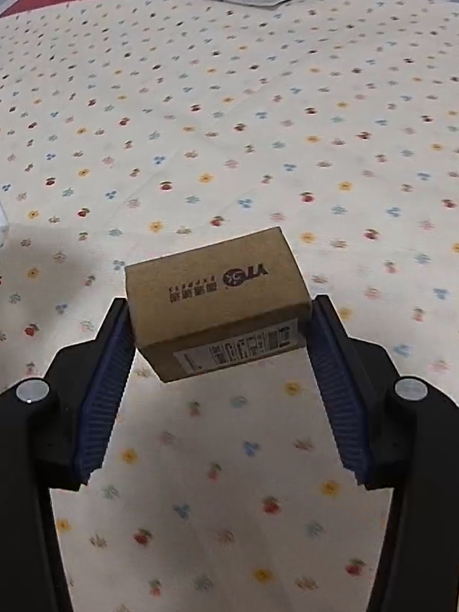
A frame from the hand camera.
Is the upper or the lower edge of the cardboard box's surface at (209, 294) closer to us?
lower
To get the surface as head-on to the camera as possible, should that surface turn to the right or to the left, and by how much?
turn it right by 10°
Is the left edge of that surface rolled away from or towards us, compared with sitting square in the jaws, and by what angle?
away by 8°
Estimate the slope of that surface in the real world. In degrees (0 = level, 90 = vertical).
4°
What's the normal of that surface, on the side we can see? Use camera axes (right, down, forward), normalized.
(-0.12, -0.42, -0.90)
